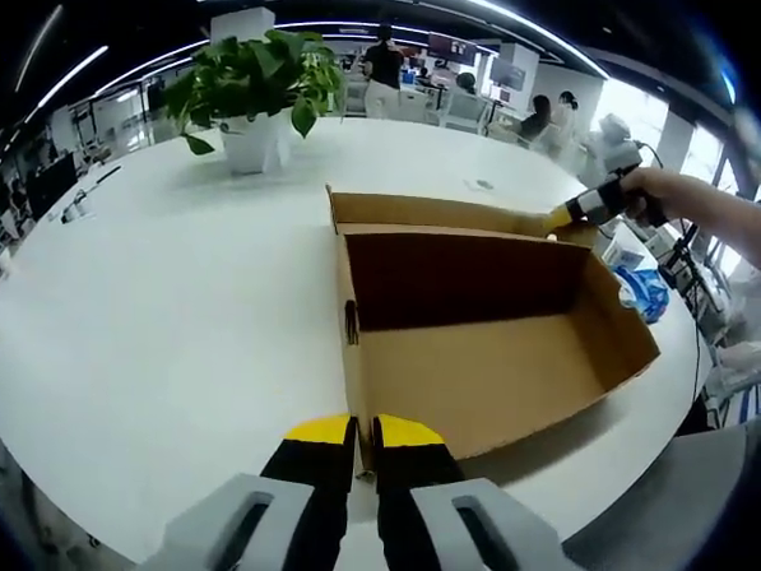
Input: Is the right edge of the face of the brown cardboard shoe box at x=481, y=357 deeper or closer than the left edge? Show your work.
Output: Normal (right, down, forward): [0.11, -0.69, -0.72]
Result: Deeper.
